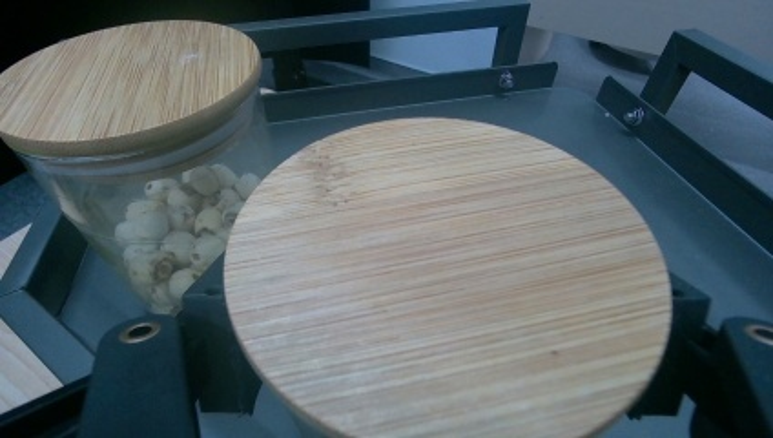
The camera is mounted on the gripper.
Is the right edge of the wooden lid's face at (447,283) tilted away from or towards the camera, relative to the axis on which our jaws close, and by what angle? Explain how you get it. Normal (right, down, forward): x=-0.03, y=-0.70, z=-0.72
Line between the fingertips: x=1.00, y=0.01, z=0.01
Result: towards by 2 degrees
